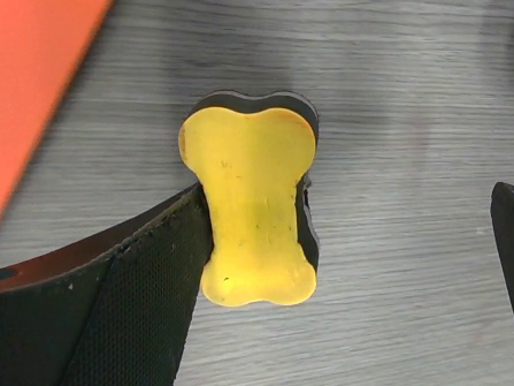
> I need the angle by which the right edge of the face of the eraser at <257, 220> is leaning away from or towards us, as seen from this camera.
6° towards us
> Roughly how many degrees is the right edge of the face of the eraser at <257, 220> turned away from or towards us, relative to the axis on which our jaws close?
6° away from us
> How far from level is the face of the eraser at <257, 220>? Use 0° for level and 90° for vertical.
14°
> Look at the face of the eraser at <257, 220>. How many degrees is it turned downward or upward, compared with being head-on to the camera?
34° downward
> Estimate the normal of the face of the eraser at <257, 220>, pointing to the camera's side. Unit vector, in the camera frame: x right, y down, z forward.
(-0.10, 0.51, -0.85)
